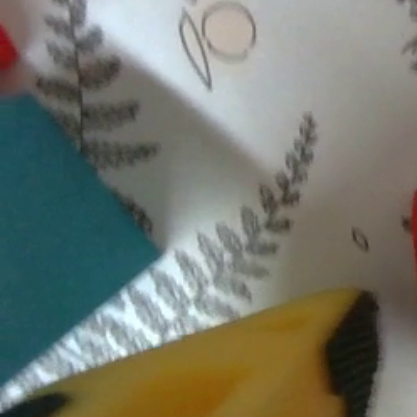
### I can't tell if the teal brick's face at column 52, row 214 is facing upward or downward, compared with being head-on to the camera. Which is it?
Up

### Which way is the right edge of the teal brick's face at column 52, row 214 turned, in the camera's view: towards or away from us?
Away

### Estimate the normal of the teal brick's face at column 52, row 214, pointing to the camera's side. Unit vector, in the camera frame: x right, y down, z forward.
(0.71, -0.48, -0.51)

